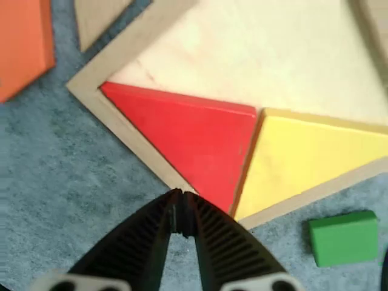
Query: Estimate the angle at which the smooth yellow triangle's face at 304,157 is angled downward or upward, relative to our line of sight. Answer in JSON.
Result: {"direction": "down", "degrees": 37}
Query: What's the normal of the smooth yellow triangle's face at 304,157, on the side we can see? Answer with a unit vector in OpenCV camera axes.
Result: (-0.09, 0.56, -0.83)
